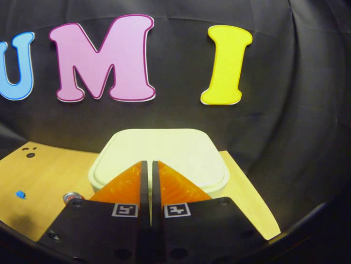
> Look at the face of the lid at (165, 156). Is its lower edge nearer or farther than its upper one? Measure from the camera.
Nearer
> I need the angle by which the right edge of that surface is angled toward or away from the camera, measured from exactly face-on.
Away from the camera by 2 degrees
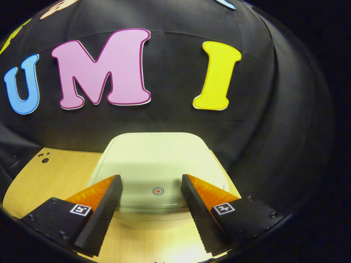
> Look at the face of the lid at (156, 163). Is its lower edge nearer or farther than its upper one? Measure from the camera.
Nearer
